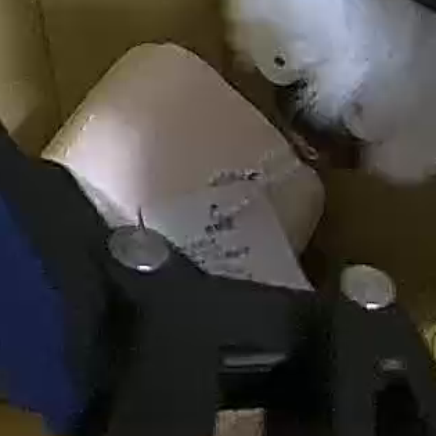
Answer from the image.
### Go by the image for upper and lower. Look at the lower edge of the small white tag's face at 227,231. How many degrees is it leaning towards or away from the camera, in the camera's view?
Towards the camera by 19°

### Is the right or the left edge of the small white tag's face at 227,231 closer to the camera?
The left edge

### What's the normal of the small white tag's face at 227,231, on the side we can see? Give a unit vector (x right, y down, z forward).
[0.47, -0.29, -0.83]

